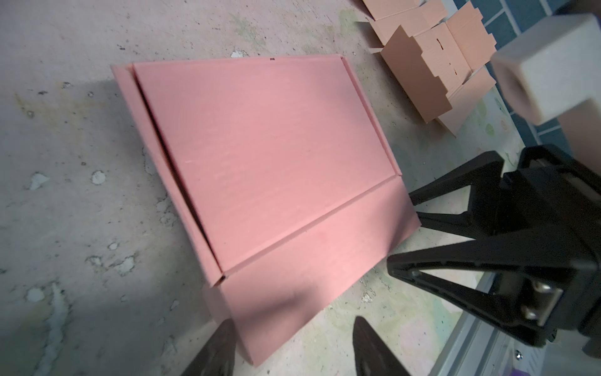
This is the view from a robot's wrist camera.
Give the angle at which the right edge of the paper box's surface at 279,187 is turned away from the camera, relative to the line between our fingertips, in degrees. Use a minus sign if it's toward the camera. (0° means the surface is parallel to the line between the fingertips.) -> 25
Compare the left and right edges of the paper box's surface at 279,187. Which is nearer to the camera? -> the left edge
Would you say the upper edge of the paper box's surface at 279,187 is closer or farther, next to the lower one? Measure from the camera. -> farther
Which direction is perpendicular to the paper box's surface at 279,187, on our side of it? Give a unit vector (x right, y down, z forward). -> (0.47, -0.30, -0.83)
